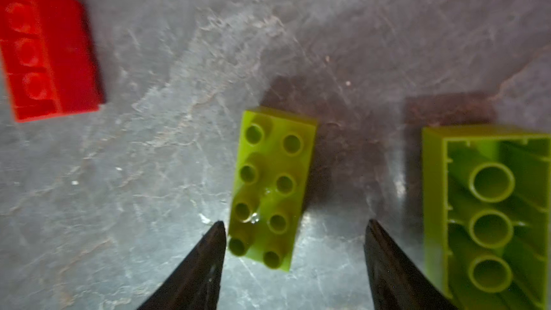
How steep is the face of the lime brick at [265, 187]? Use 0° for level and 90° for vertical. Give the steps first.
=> Normal (right, down, forward): x=-0.24, y=0.23, z=-0.94
Up: x=-0.27, y=0.29, z=-0.92
Result: 4°
